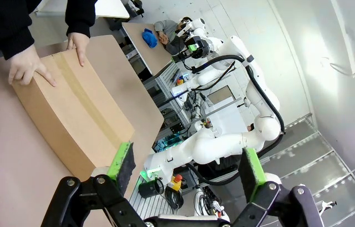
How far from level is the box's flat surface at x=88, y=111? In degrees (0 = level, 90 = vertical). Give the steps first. Normal (right, down, forward): x=0.85, y=-0.41, z=-0.33
Up: x=0.85, y=-0.42, z=-0.33
Result: 0 degrees
